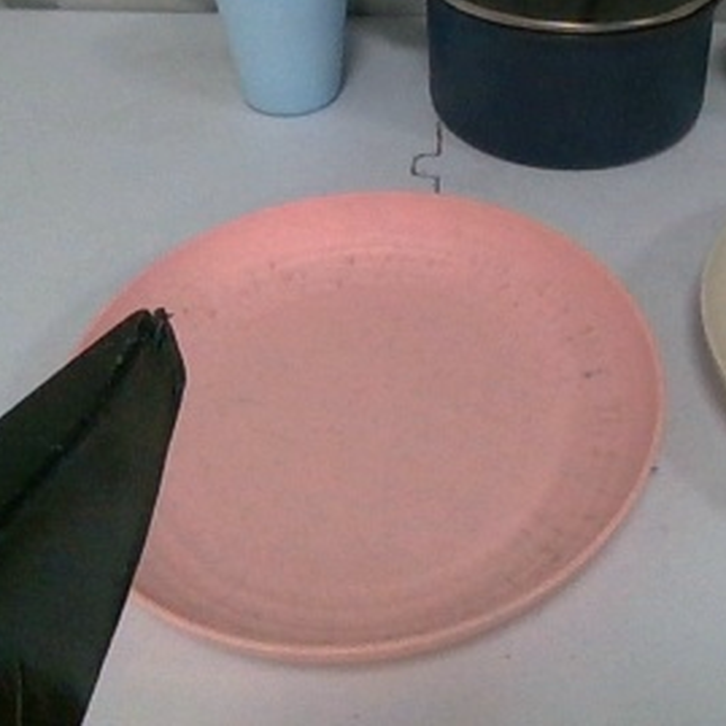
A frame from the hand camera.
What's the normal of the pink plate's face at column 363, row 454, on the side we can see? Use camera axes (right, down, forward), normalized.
(-0.07, -0.71, -0.71)
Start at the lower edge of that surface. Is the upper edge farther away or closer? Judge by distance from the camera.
farther away
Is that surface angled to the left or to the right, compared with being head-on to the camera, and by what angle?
6° to the left
